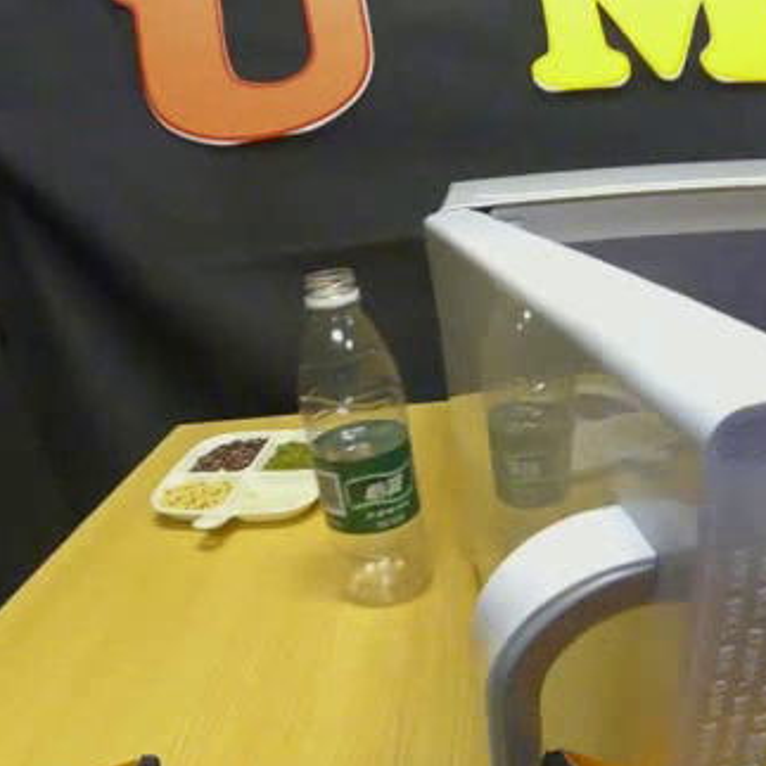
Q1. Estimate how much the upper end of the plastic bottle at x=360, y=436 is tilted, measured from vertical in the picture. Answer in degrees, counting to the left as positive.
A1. 12

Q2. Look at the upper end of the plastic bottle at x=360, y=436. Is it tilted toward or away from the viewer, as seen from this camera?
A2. toward

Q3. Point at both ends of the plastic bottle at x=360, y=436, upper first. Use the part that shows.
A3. x=326, y=270 and x=394, y=603

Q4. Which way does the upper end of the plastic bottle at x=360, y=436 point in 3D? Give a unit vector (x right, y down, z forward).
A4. [-0.17, -0.97, -0.17]

